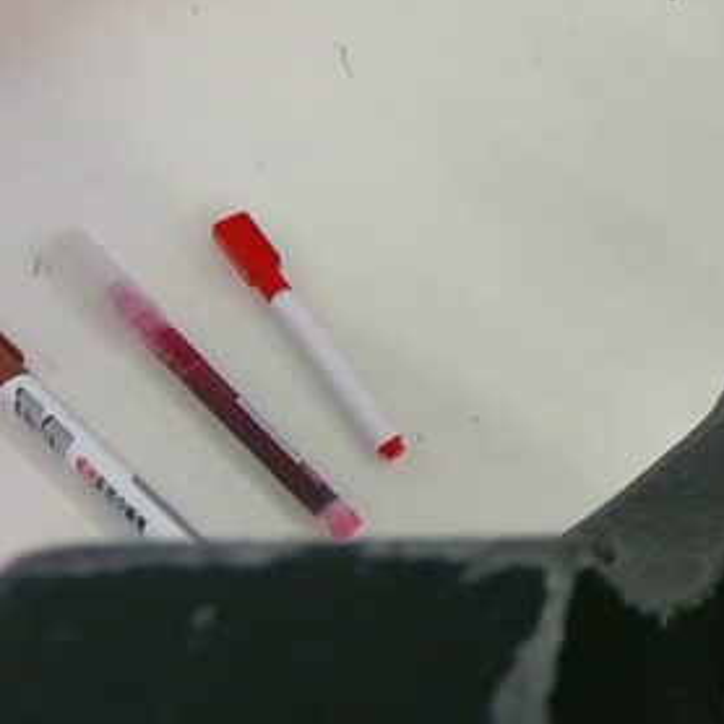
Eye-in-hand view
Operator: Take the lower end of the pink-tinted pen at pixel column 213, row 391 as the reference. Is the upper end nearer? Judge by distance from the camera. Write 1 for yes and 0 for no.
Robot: 0
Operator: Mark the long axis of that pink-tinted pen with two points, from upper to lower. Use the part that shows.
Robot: column 60, row 235 and column 354, row 534
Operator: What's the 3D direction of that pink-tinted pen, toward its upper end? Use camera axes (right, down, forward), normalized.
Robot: [-0.65, -0.70, 0.30]
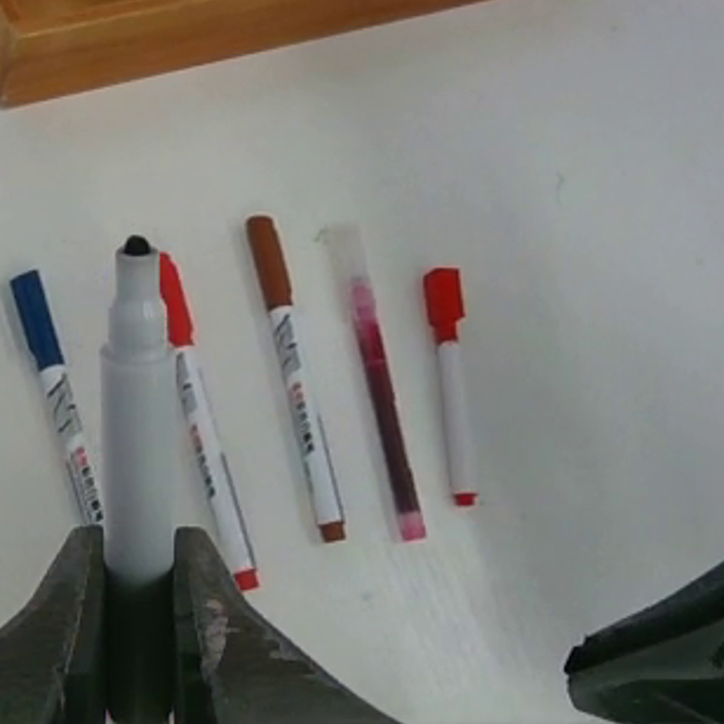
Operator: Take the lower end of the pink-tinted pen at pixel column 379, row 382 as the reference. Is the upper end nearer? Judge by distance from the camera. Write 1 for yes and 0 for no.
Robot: 0
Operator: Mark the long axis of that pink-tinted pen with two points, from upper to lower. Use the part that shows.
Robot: column 344, row 225 and column 414, row 540
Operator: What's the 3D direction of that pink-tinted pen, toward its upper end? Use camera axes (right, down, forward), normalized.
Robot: [-0.21, -0.94, 0.27]
